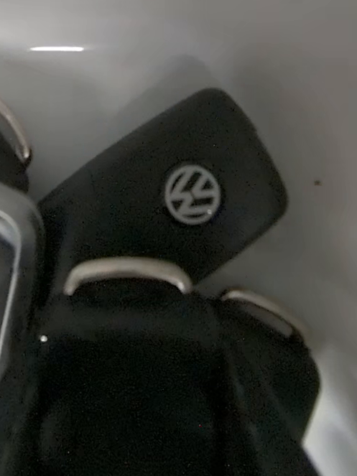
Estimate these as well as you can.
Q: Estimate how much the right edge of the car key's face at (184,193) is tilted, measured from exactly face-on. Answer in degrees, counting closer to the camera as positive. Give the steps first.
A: Normal (right, down, forward): (0.09, 0.14, -0.99)
Result: -6
